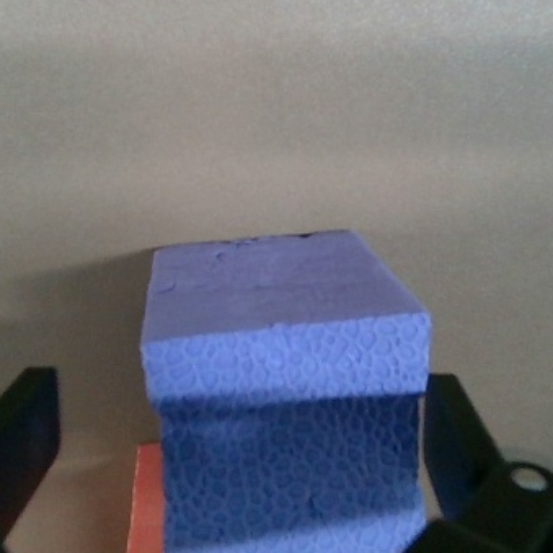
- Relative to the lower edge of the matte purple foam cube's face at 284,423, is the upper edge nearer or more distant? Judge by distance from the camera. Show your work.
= Normal (right, down, forward): (0.12, 0.34, -0.93)
Result: nearer
